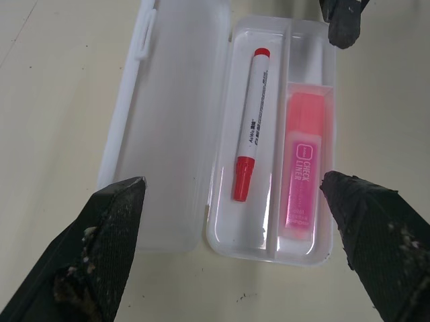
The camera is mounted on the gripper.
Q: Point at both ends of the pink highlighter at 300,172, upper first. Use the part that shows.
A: 306,92 and 294,252
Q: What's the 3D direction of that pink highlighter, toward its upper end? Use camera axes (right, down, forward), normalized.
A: x=0.14, y=-0.96, z=0.24
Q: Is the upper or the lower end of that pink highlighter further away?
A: Upper
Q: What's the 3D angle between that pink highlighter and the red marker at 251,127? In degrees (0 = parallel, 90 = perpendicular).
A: 1°
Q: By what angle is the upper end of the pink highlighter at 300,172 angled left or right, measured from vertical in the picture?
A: 4° right
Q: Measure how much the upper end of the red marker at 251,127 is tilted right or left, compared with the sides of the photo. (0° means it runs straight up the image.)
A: 8° right
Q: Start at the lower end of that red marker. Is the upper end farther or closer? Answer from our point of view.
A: Farther
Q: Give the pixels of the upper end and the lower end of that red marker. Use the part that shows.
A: 262,47 and 240,201
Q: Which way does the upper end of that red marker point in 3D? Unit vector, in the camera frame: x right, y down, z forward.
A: x=0.16, y=-0.96, z=0.24
